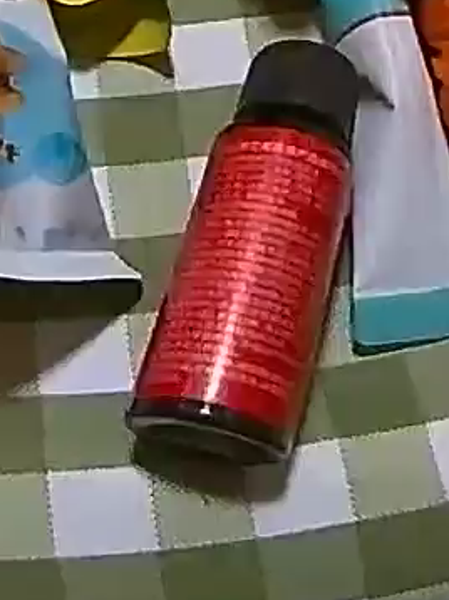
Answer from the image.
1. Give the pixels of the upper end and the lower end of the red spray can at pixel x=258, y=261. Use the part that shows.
x=308, y=40 and x=201, y=478
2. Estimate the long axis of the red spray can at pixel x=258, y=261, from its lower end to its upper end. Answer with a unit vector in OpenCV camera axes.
x=0.22, y=-0.90, z=0.39
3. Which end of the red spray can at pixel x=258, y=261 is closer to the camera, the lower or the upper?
The lower end
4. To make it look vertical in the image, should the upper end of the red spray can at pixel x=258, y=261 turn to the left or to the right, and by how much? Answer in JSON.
{"turn": "left", "degrees": 14}
